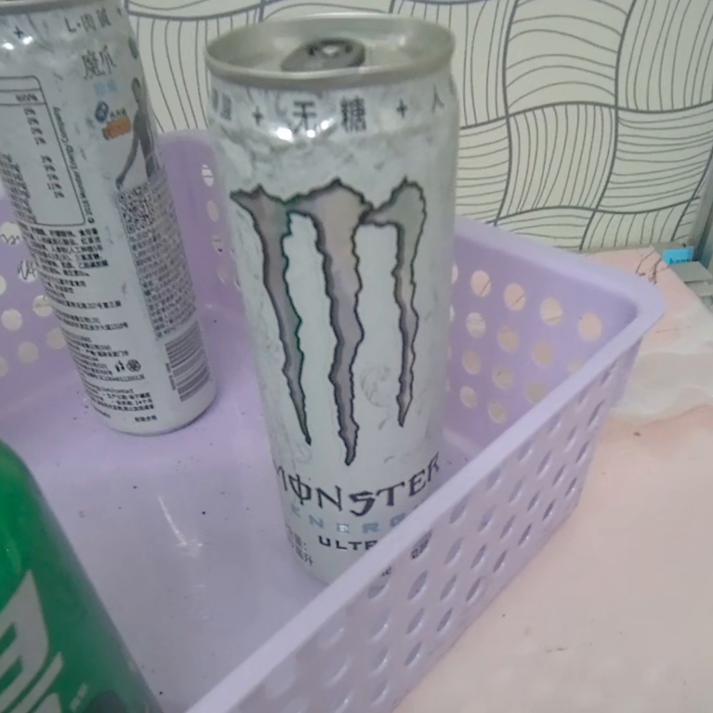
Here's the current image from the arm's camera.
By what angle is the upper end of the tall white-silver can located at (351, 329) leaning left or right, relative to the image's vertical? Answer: 4 degrees left
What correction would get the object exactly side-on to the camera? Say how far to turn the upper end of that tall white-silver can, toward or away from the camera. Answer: Turn it 33 degrees away from the camera
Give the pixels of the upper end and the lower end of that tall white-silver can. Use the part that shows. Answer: (330, 15) and (368, 576)
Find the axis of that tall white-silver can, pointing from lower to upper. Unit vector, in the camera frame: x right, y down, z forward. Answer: (-0.06, -0.86, -0.51)
